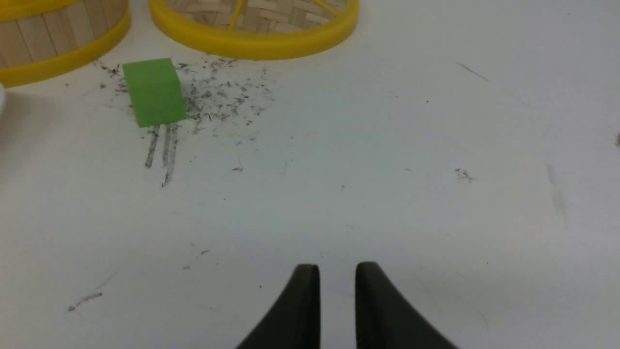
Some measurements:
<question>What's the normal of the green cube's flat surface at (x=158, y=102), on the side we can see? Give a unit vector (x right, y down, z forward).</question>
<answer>(0.36, 0.63, -0.69)</answer>
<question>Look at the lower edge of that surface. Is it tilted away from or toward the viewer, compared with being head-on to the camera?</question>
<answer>away</answer>
